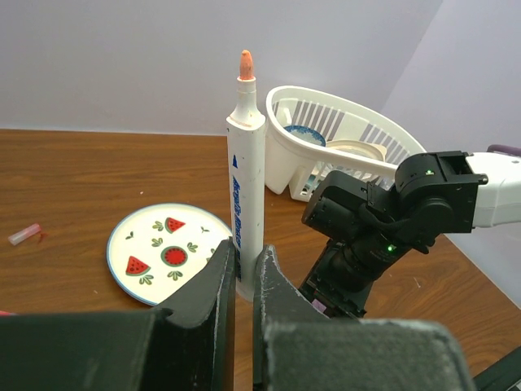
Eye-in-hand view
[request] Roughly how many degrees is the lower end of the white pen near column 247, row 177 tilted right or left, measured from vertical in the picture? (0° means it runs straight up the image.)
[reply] 1 deg right
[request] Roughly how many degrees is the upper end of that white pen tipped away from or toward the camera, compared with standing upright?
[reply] 3 deg away from the camera
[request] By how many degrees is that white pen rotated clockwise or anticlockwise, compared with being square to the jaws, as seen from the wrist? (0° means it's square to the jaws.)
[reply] 0 deg
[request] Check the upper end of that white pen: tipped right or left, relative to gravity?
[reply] left
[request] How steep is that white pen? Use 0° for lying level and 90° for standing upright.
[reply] 72 deg
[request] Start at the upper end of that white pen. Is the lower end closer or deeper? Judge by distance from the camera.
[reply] deeper
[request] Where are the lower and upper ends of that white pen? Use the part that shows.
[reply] column 249, row 300 and column 244, row 50
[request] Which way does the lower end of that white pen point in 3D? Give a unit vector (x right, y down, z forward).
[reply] [-0.01, 0.83, 0.55]
